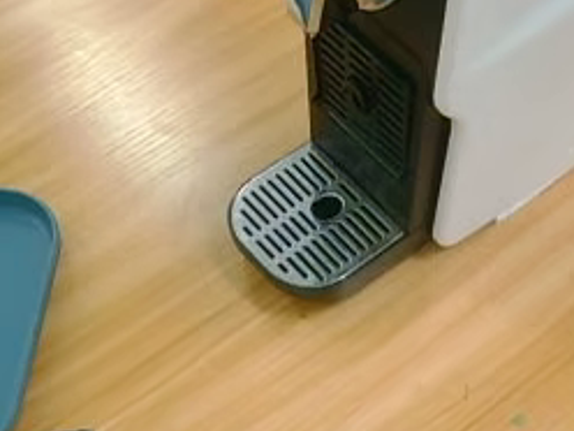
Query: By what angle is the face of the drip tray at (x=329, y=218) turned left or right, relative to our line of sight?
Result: 0 degrees.
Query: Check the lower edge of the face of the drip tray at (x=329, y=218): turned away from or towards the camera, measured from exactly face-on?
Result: Towards the camera.
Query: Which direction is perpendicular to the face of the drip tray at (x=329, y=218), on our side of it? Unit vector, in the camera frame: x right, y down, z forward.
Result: x=-0.05, y=-0.64, z=-0.77
